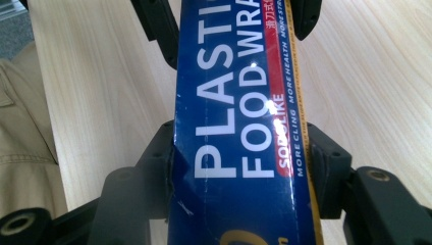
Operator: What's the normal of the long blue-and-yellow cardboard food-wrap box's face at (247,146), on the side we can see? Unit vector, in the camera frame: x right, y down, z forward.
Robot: x=-0.14, y=-0.32, z=-0.94
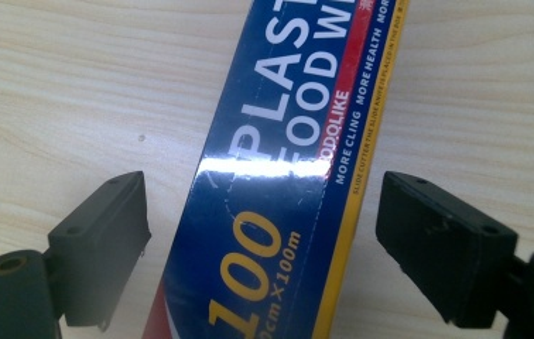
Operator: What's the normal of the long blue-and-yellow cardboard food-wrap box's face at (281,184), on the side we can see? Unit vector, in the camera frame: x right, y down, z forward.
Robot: x=-0.03, y=-0.16, z=-0.99
